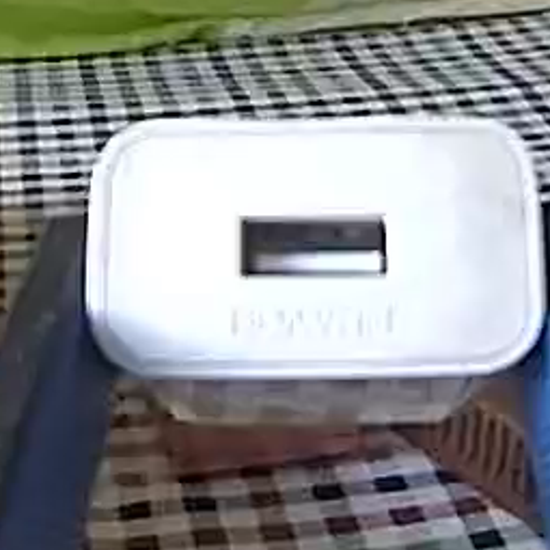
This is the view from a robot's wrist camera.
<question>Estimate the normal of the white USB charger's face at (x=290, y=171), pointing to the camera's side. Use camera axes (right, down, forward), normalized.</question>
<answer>(0.01, -0.18, -0.98)</answer>
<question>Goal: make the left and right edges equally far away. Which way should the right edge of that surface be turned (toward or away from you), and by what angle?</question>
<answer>turn it toward me by 1°</answer>
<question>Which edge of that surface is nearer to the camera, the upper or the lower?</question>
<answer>the lower edge</answer>
